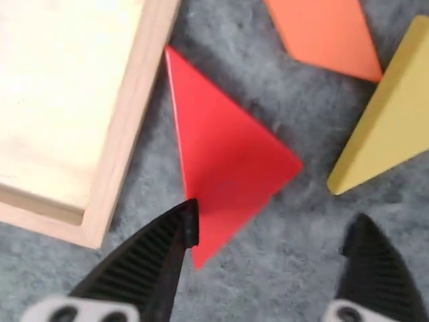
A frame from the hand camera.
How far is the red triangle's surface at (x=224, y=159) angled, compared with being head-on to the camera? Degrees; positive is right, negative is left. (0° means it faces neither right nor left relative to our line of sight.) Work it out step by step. Normal (right, down, forward): x=0.00, y=0.40, z=-0.92
Result: 2
